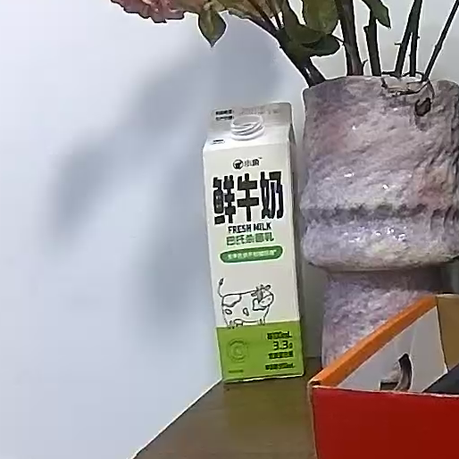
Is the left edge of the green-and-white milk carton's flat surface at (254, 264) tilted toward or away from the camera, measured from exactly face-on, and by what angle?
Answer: 9 degrees away.
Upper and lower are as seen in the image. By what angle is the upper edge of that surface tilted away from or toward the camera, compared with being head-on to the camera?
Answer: 7 degrees toward.
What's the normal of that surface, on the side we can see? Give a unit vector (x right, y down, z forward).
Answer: (-0.19, 0.07, -0.98)
